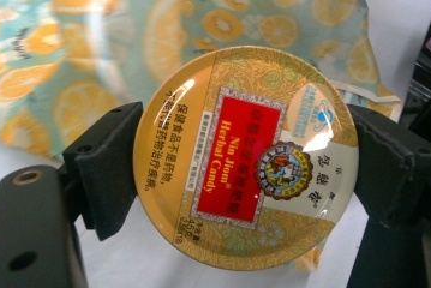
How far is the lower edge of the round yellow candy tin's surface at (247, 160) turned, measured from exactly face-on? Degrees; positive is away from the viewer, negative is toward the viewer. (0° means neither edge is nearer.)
6
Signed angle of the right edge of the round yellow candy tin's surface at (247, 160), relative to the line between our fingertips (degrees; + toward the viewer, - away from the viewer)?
-2
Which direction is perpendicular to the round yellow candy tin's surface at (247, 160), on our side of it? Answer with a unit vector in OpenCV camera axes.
x=0.01, y=0.05, z=-1.00
